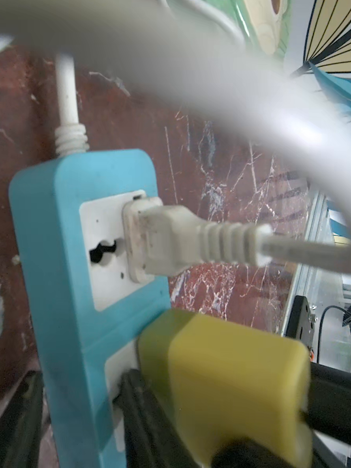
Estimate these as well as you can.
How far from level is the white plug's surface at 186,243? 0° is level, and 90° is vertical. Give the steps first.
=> Normal (right, down, forward): (-0.41, 0.23, -0.88)
Up: (0.85, 0.02, -0.52)
Result: 83°
